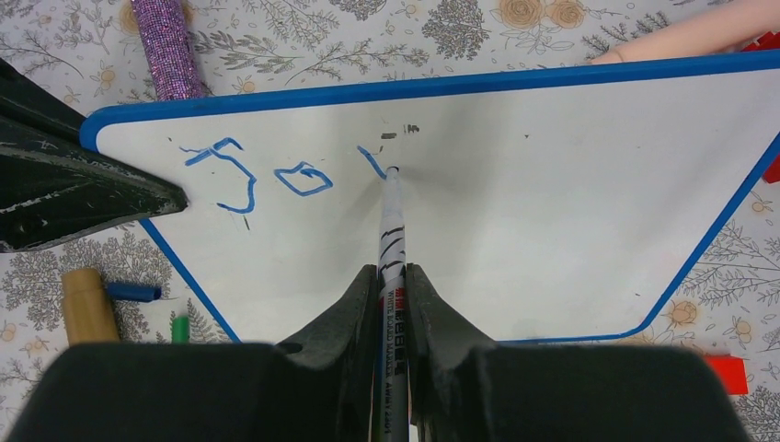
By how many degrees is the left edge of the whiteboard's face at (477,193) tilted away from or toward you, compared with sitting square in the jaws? 0 deg.
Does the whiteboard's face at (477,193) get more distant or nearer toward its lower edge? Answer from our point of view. More distant.
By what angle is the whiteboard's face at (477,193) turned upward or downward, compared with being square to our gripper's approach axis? Upward by 4 deg.
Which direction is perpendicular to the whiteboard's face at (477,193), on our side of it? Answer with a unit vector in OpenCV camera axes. (0.00, 0.71, -0.70)
